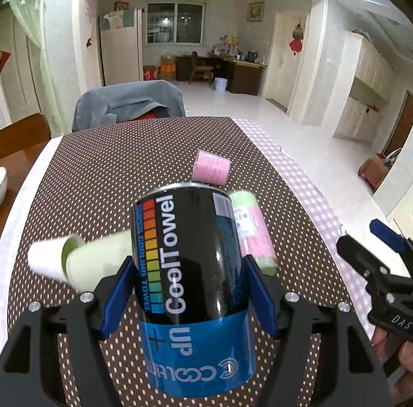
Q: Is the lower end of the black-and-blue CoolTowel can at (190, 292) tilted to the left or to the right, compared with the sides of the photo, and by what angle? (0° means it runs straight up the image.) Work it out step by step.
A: Ends: lower (207, 396); upper (175, 184)
Result: 8 degrees to the right.
